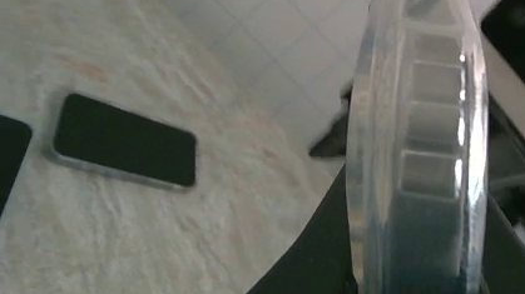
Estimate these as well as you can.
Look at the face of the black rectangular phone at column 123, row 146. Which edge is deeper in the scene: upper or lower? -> The upper edge.
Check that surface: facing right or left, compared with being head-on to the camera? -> Right.
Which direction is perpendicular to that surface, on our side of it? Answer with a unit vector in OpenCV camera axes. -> (0.64, -0.48, -0.59)
